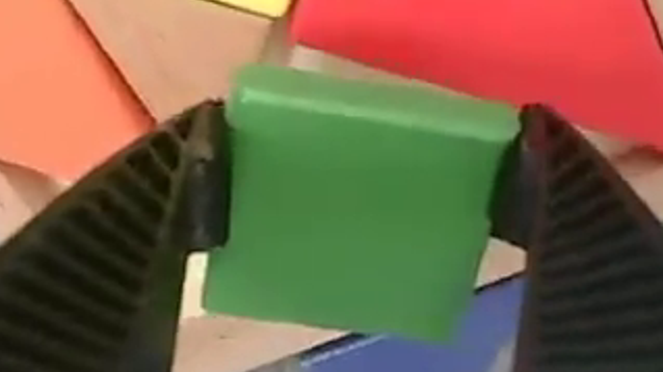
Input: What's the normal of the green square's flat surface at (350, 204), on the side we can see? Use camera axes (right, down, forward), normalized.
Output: (-0.01, 0.63, -0.78)
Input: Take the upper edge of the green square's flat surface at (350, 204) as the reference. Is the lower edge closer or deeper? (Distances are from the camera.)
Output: Deeper.
